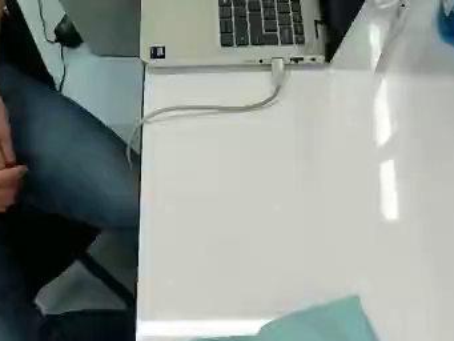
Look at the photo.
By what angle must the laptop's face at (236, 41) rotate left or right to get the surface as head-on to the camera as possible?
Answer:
turn it 3° right
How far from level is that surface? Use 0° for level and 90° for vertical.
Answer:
2°
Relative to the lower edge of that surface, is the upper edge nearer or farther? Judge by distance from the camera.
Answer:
farther
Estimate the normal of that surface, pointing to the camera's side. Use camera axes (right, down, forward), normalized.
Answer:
x=-0.08, y=-0.57, z=-0.81
